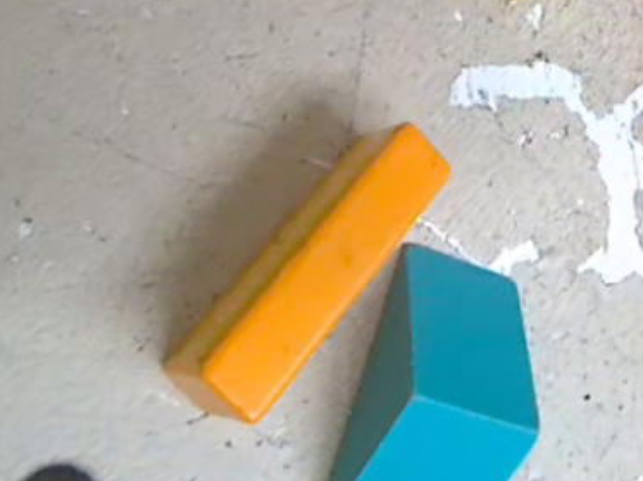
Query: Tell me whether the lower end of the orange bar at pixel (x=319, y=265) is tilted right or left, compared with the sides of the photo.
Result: Left
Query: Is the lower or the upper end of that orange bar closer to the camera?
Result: Lower
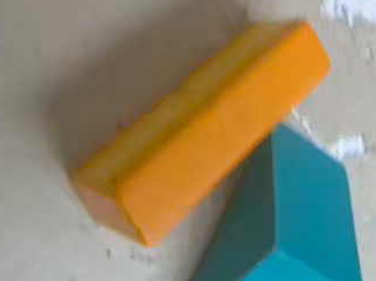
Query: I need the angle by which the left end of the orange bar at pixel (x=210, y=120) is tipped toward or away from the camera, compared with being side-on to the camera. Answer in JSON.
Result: {"direction": "toward", "degrees": 19}
